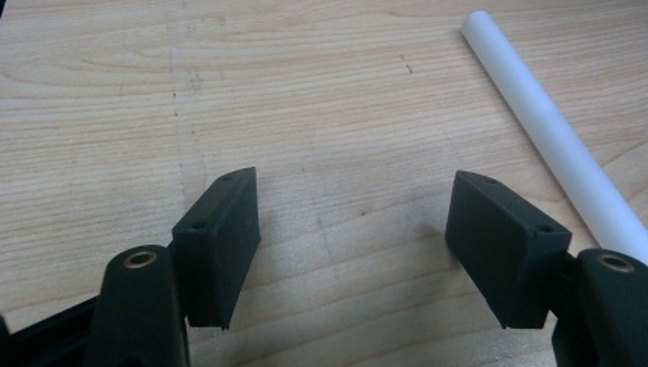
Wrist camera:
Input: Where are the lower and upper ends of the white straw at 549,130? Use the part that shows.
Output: 640,265 and 471,14
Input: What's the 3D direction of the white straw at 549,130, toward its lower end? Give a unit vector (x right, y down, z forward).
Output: [0.23, 0.86, -0.45]
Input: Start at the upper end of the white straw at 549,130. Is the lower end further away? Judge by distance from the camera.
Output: No
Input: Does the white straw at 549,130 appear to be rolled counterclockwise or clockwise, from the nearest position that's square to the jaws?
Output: Counterclockwise
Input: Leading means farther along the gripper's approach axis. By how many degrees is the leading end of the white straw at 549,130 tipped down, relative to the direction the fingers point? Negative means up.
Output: -45
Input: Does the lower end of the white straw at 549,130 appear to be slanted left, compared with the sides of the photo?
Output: No
